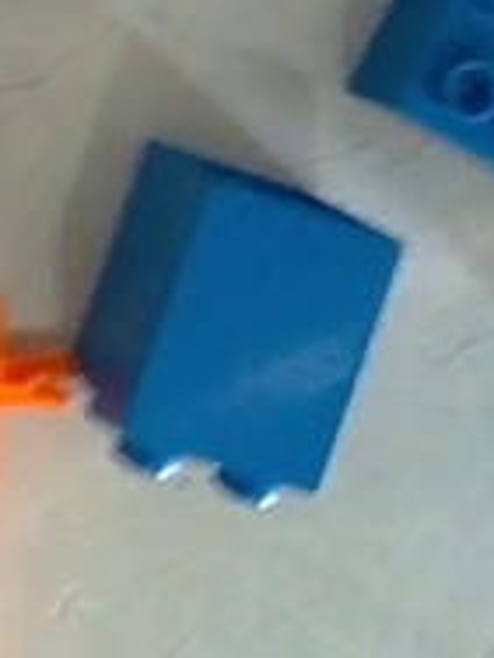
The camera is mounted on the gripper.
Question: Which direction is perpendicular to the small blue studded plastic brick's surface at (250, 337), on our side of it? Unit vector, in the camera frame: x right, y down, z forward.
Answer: [0.32, 0.29, -0.90]

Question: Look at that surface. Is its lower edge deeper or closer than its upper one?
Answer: deeper

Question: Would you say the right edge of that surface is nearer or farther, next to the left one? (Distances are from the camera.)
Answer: farther

